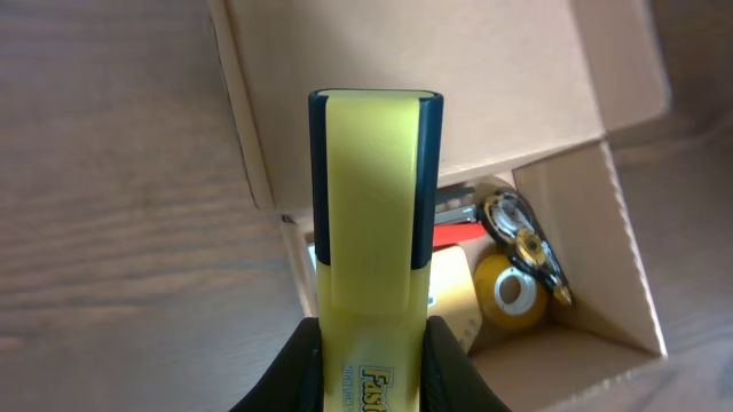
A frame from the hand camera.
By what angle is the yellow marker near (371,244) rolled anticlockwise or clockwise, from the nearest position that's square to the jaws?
2° anticlockwise.
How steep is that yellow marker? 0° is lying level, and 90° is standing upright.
21°.
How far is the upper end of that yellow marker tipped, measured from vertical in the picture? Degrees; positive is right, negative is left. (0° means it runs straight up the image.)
-1
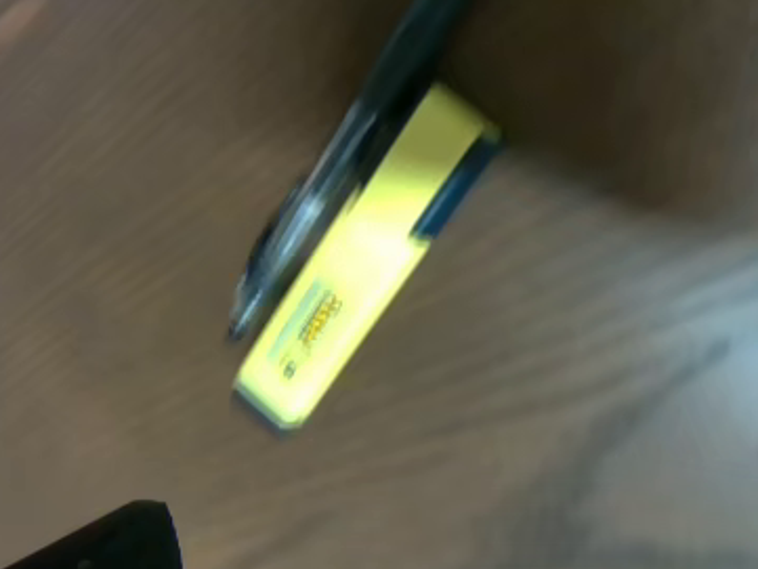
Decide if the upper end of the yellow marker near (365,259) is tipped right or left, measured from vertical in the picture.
Right.
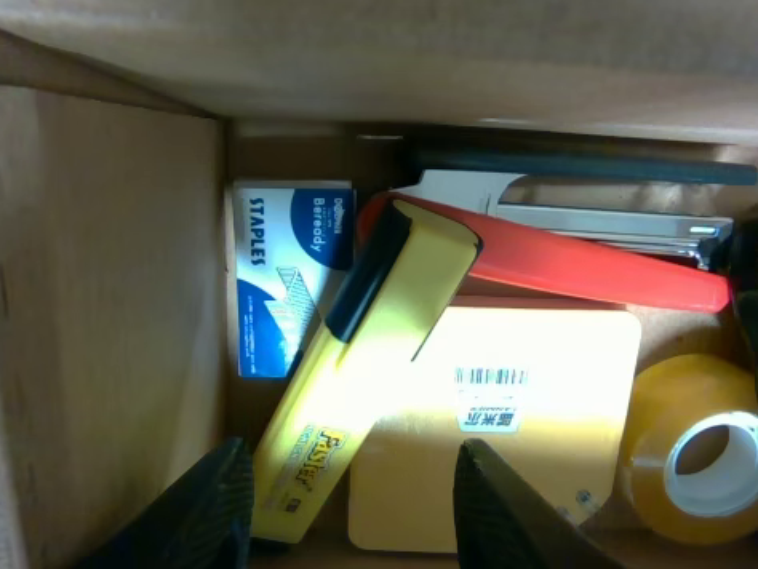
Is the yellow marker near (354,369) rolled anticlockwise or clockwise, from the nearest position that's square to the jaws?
Clockwise.
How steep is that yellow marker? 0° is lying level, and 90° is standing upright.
11°.
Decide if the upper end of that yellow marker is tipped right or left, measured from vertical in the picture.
Right.
